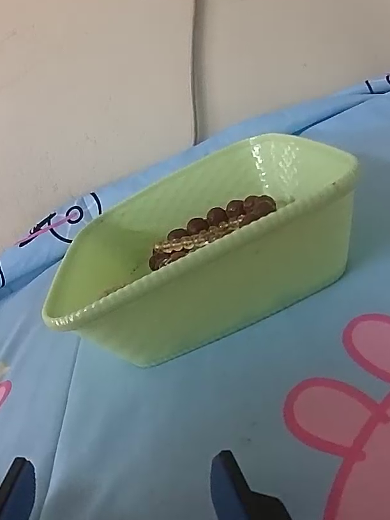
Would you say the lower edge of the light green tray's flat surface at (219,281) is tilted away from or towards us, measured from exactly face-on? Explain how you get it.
Normal (right, down, forward): (0.26, 0.63, -0.73)
Result: away

